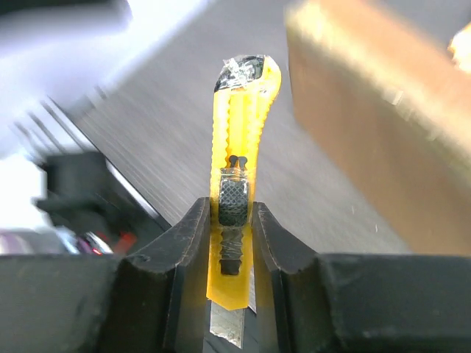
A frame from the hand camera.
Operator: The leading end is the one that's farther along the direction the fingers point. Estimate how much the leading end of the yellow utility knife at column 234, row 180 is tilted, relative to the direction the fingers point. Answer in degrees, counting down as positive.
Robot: -40
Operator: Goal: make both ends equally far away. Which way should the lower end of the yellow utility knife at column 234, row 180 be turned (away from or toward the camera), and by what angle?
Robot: Turn it 1 degree toward the camera
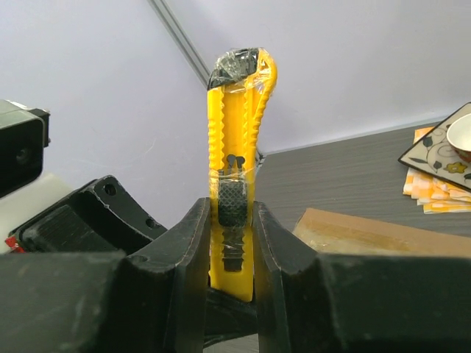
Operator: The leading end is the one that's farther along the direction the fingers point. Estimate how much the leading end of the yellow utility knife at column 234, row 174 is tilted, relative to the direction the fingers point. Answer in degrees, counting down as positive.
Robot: -47
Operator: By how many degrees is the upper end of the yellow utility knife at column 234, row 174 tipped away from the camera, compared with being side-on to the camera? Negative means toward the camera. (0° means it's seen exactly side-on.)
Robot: -8
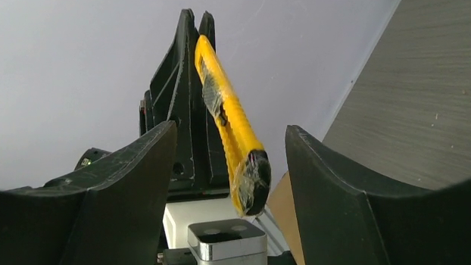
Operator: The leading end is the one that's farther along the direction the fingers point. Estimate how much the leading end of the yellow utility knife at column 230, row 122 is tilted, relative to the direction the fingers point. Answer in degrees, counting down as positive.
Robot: 2
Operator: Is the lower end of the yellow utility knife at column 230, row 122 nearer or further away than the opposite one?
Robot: Nearer
